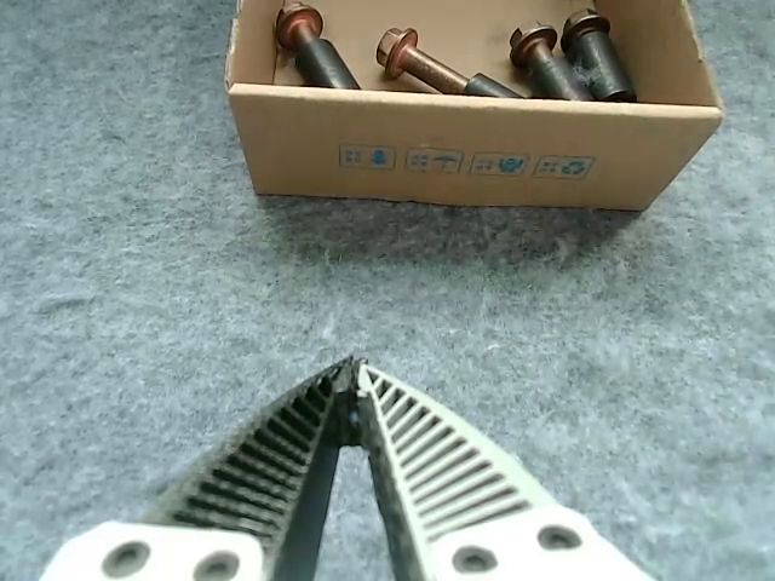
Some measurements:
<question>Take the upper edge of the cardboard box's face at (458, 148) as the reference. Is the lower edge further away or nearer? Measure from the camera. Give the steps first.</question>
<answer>Normal (right, down, forward): [-0.01, 0.90, -0.43]
Result: further away</answer>
